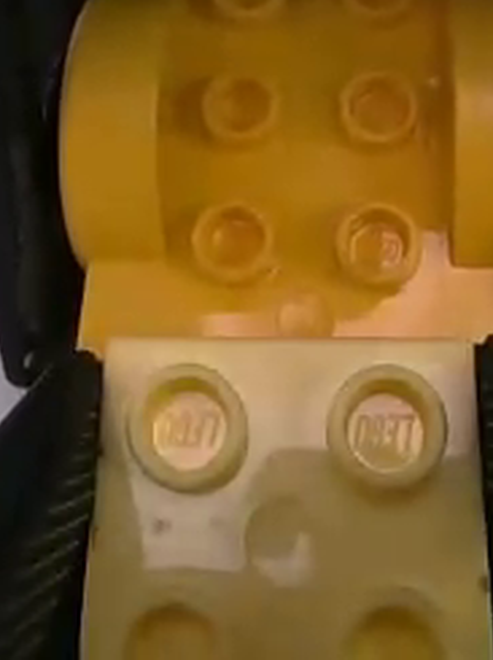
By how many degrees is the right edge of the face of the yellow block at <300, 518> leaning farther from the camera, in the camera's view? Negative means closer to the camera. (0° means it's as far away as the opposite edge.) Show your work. Normal (right, down, forward): (-0.10, -0.08, -0.99)
Result: -3
